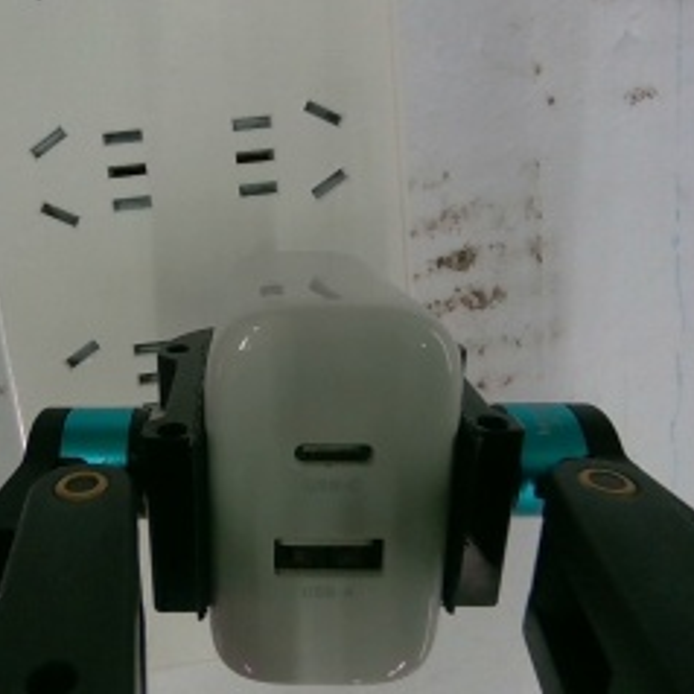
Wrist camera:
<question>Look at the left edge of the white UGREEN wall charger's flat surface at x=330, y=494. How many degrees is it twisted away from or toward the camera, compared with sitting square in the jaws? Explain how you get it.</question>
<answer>Normal (right, down, forward): x=0.19, y=0.24, z=-0.95
Line between the fingertips: x=0.98, y=0.00, z=0.17
Result: 1° toward</answer>
